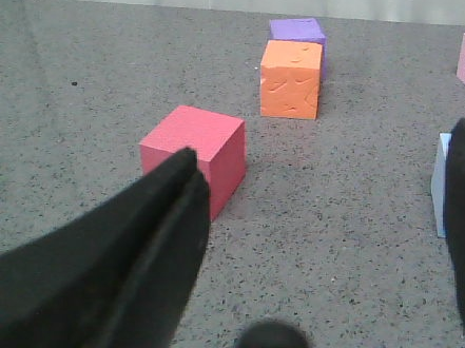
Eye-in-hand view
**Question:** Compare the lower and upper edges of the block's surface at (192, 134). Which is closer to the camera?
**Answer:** The lower edge.

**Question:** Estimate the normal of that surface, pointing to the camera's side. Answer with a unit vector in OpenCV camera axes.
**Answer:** (-0.05, -0.76, -0.65)

